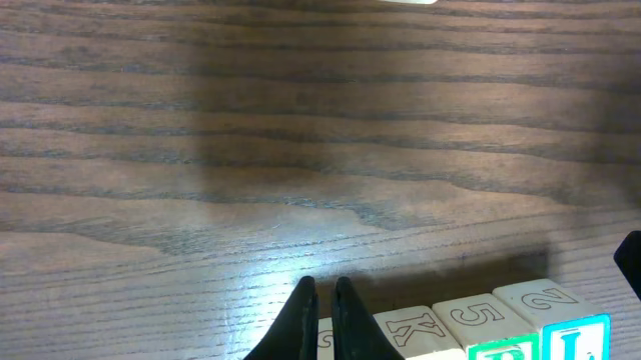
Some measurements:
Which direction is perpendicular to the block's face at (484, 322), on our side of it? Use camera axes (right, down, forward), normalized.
(-0.10, -0.97, -0.21)
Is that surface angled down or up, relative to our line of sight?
up
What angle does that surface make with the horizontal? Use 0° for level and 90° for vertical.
88 degrees
